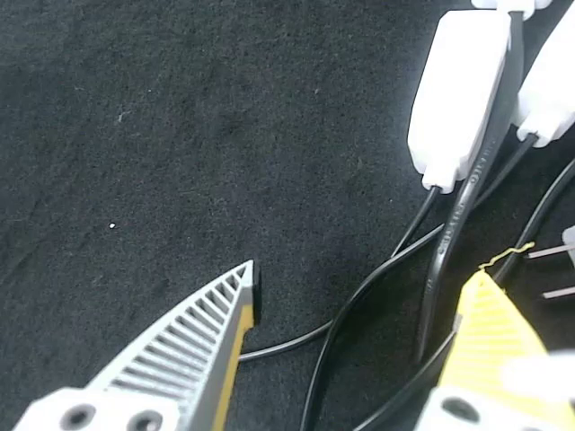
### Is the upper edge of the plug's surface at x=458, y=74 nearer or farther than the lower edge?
farther

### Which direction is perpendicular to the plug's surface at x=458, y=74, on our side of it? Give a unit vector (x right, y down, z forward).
[-0.26, -0.19, -0.94]

